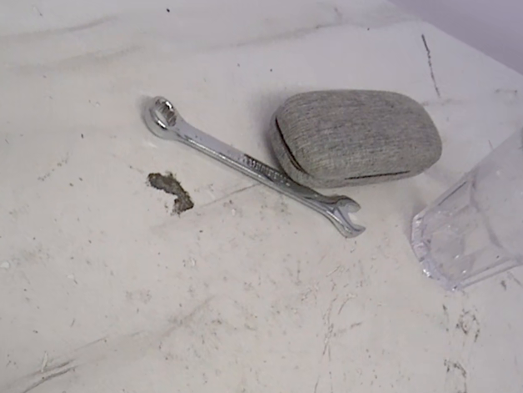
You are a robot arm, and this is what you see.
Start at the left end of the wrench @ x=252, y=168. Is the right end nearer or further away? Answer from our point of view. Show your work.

Ends: right x=365, y=227; left x=140, y=110
Axis, left to right (right, down, forward): (0.79, 0.39, 0.47)
Result: Further away.

